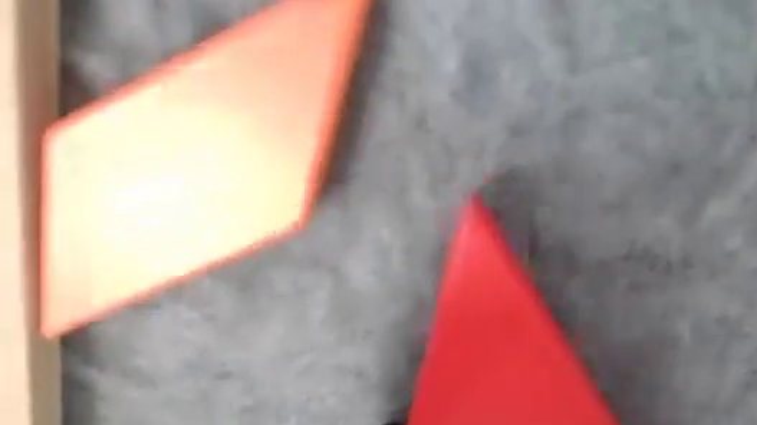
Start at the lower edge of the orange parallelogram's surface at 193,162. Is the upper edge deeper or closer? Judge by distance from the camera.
Closer
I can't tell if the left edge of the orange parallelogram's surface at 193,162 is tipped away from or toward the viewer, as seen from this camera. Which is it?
Away
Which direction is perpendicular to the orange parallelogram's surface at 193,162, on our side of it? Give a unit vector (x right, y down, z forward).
x=-0.17, y=0.29, z=-0.94
